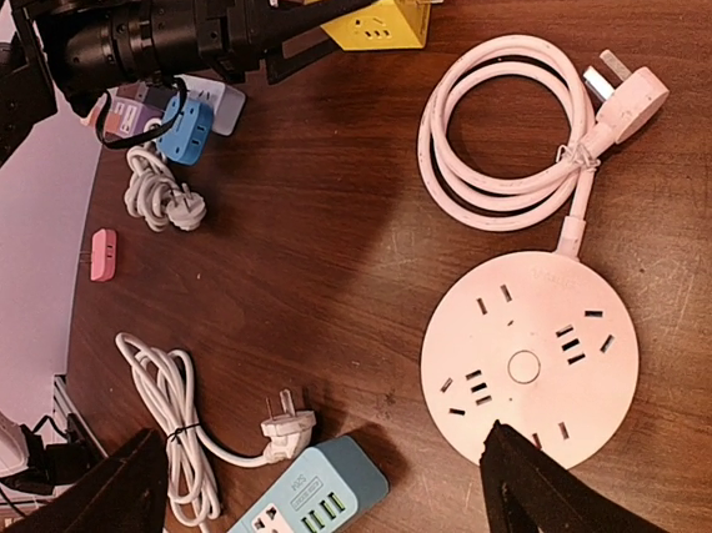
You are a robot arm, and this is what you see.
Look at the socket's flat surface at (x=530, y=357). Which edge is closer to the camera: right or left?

Right.

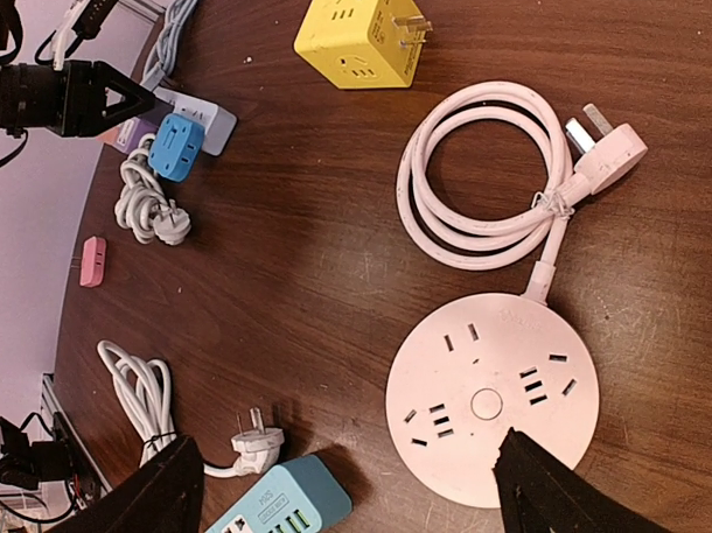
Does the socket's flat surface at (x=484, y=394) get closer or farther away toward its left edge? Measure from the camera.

Farther away.

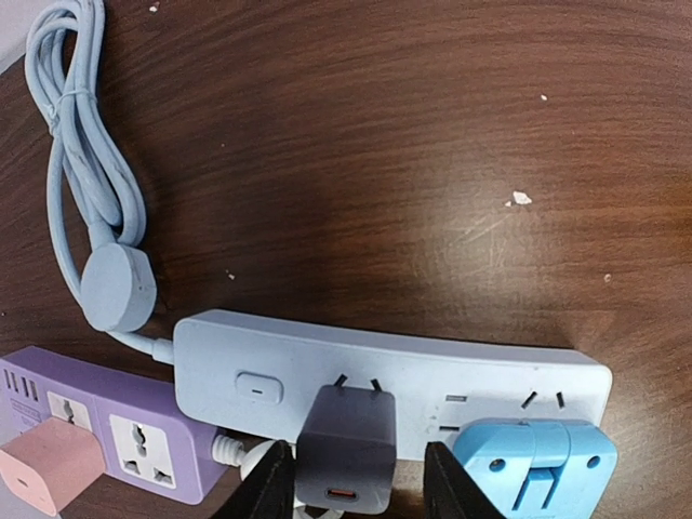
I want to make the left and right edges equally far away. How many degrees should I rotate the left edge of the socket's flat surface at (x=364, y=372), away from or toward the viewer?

Turn it 4 degrees toward the viewer.

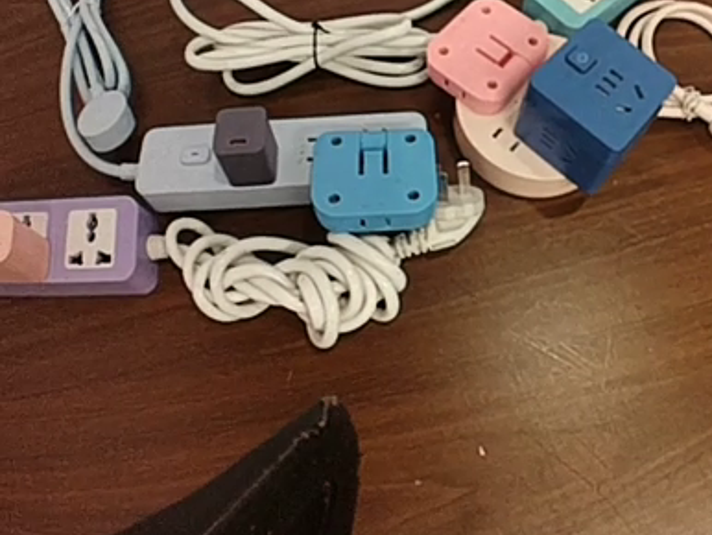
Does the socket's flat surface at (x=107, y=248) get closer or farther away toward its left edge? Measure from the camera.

Farther away.

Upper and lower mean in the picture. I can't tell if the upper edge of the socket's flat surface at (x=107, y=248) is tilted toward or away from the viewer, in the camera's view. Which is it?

Away.

